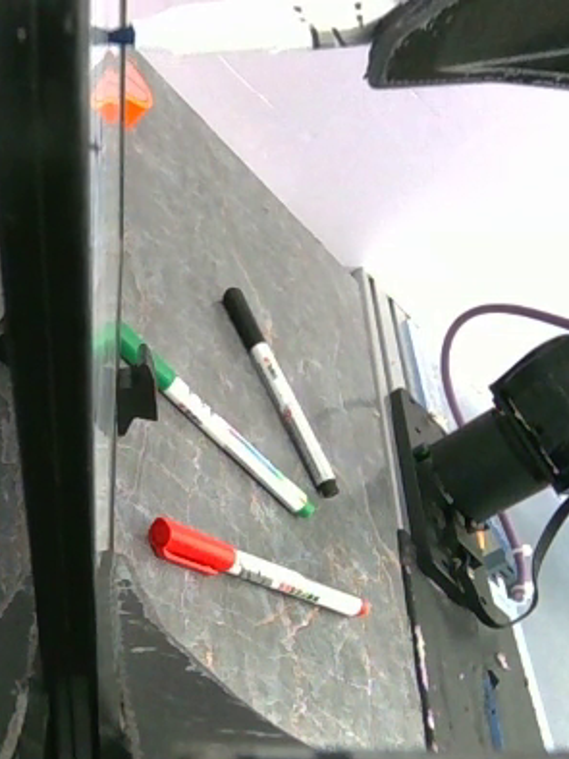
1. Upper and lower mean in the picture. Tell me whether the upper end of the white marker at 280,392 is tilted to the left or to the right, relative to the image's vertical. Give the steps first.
Ends: upper 228,289; lower 333,494
Result: left
